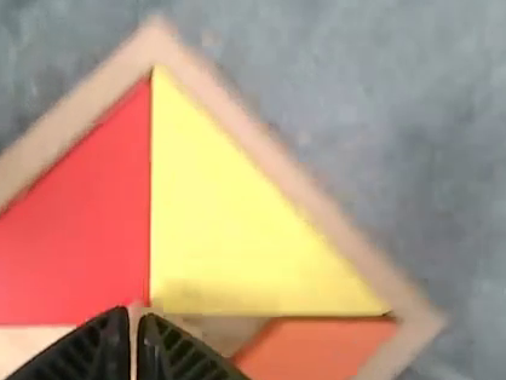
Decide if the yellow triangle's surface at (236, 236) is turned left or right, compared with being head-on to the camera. Right.
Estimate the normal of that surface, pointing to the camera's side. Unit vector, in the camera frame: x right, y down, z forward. [0.25, -0.10, -0.96]
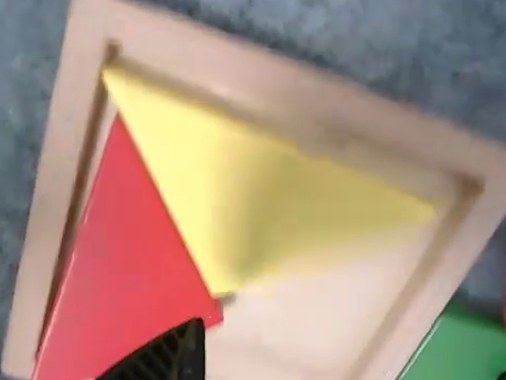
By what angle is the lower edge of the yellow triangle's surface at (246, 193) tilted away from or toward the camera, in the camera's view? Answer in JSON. {"direction": "away", "degrees": 21}
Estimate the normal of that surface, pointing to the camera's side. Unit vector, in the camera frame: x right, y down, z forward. [0.02, 0.35, -0.94]
